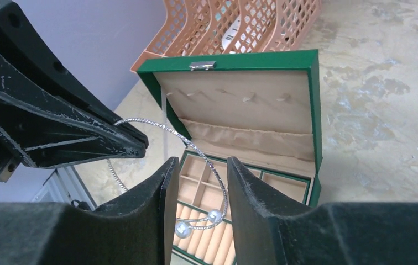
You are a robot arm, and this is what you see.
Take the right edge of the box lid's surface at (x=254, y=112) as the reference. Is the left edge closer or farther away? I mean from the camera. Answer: Farther away.
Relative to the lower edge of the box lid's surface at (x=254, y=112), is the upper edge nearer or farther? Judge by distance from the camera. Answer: Nearer.
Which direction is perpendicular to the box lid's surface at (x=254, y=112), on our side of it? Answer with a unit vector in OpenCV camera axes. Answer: [-0.46, 0.71, -0.53]
